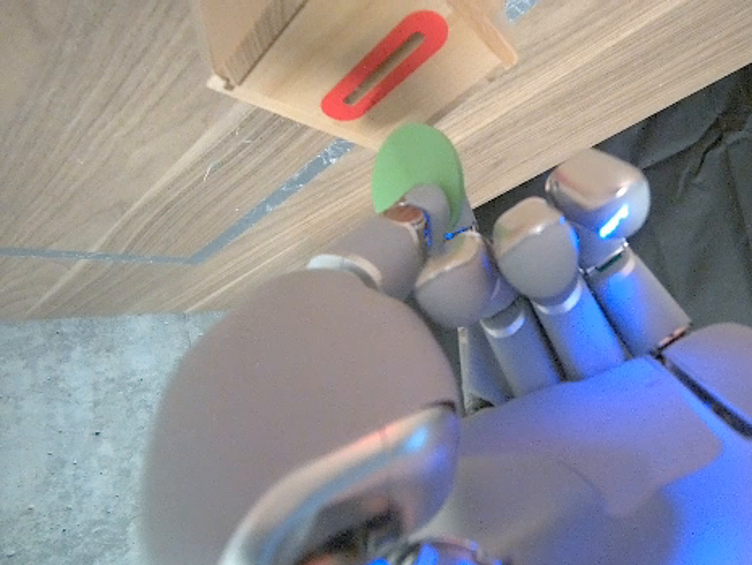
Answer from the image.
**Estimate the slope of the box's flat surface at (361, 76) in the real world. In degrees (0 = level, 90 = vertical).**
2°.

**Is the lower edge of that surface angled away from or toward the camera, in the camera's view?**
Away.

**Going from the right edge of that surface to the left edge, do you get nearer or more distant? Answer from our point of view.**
Nearer.

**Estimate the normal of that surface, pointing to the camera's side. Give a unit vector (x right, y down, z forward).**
[0.26, 0.93, -0.24]

